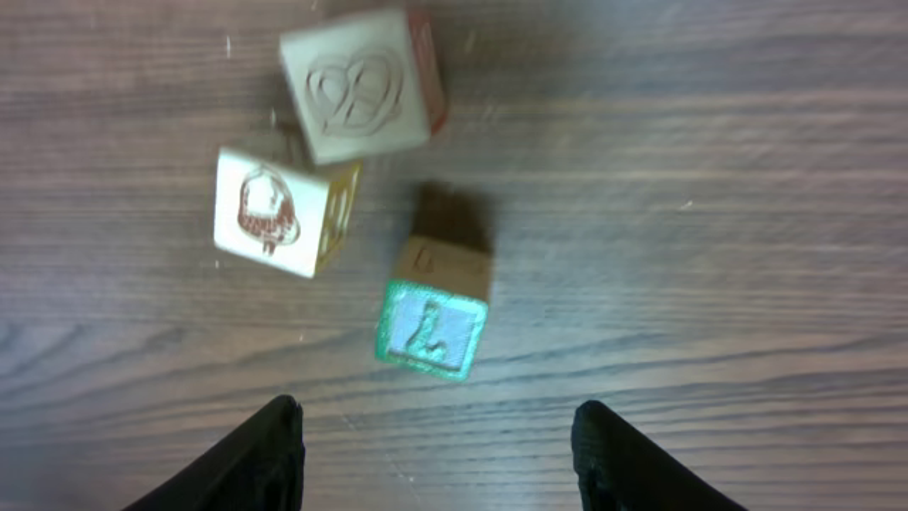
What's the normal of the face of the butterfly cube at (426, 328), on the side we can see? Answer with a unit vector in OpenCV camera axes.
[-0.12, 0.37, -0.92]
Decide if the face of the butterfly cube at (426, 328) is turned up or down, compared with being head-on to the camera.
Down.
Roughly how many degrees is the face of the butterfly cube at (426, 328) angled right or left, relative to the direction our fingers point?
Left by 7°.
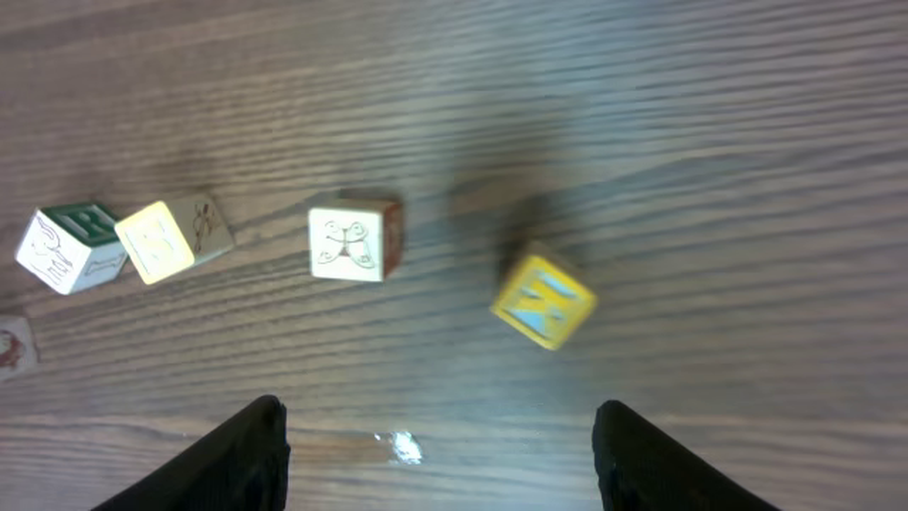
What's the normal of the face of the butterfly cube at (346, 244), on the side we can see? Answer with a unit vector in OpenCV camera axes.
[-0.13, 0.20, -0.97]
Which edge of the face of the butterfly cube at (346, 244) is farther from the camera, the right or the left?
Left.
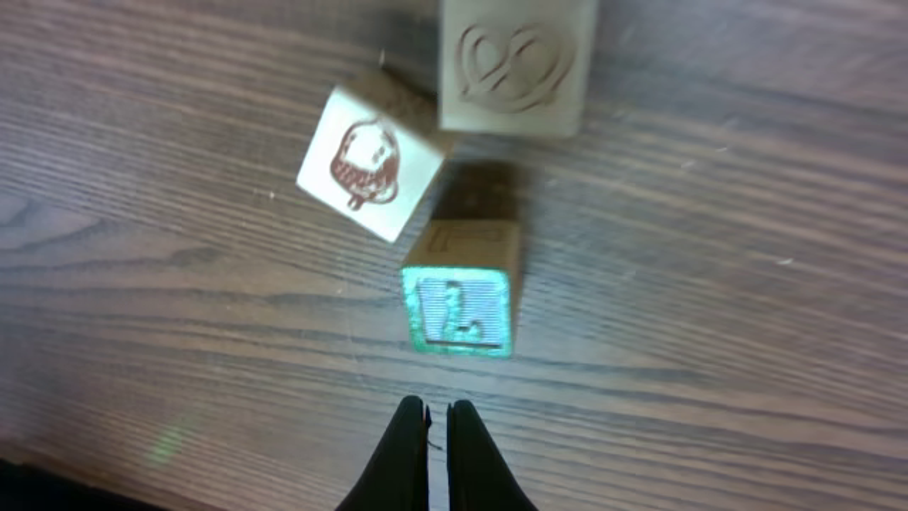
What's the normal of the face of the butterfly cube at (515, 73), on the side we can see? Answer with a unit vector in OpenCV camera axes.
[-0.20, 0.48, -0.86]
